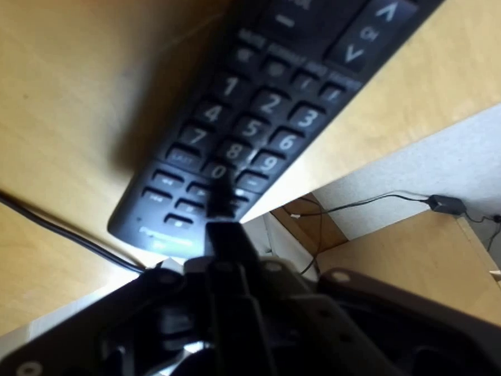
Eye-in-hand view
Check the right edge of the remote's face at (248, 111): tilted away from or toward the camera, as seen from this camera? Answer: Away from the camera
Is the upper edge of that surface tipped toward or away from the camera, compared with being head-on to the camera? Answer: Toward the camera
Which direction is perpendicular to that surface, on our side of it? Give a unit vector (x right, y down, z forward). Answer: x=0.15, y=0.71, z=-0.69
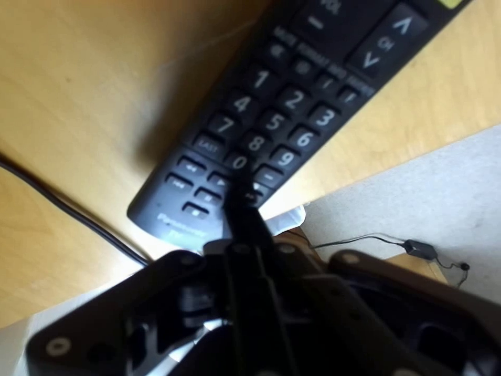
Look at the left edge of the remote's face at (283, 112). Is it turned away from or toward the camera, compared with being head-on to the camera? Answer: Toward the camera
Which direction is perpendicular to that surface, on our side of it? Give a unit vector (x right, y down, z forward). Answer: x=0.11, y=0.65, z=-0.75
